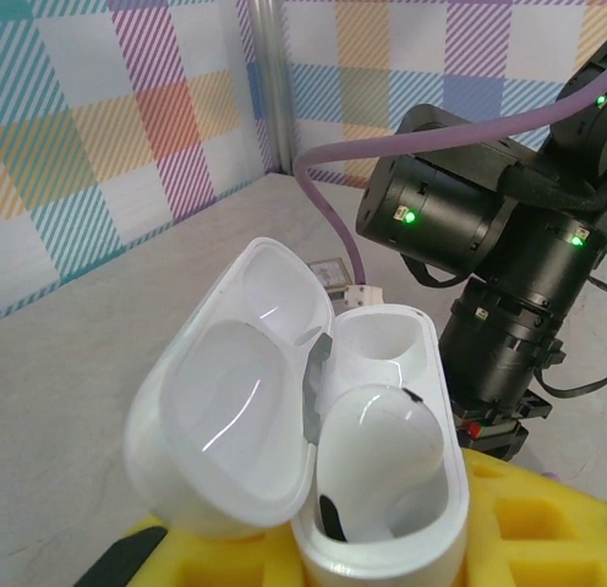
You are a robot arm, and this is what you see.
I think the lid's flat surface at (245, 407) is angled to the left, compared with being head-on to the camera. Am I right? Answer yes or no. No
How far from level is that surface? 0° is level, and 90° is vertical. 47 degrees
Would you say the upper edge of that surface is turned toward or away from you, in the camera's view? Away from me
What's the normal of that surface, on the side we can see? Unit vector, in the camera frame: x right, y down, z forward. x=0.66, y=-0.65, z=-0.39
